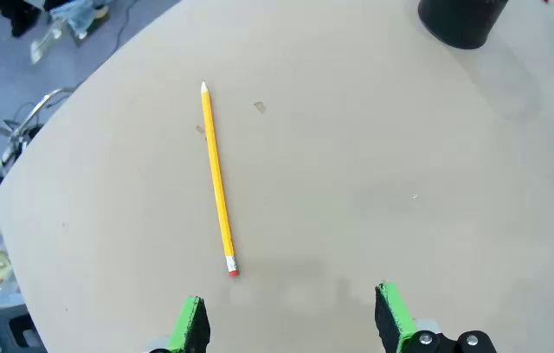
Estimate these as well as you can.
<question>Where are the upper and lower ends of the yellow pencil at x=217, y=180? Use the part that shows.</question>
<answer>x=203, y=82 and x=234, y=277</answer>
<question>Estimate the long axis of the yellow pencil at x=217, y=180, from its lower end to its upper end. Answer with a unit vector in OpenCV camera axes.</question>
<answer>x=-0.19, y=-0.95, z=0.25</answer>
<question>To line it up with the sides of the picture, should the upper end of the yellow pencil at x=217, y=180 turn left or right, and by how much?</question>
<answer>Turn it right by 9 deg</answer>
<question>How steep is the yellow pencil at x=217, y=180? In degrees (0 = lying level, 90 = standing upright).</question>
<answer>0 deg</answer>
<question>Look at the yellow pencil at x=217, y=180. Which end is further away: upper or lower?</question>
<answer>The upper end</answer>
